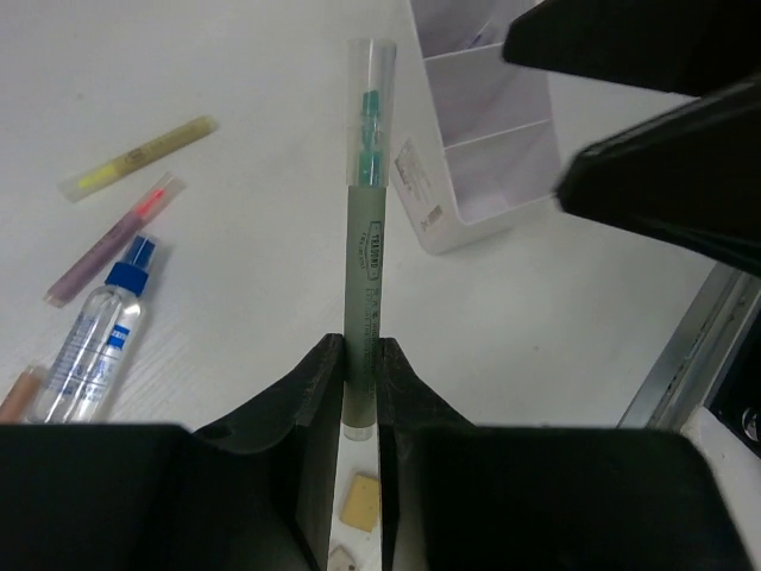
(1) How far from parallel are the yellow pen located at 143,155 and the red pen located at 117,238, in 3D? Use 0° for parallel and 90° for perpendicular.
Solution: 18 degrees
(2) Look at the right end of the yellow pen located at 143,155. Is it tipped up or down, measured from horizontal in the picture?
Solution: up
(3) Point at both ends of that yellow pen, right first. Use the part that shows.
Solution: 215,119 and 64,195
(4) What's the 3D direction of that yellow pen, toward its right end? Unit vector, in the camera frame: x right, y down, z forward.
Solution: x=0.77, y=-0.55, z=0.33
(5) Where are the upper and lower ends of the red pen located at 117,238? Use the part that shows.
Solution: 178,177 and 51,305
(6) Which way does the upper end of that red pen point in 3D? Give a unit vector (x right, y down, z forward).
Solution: x=0.54, y=-0.76, z=0.35
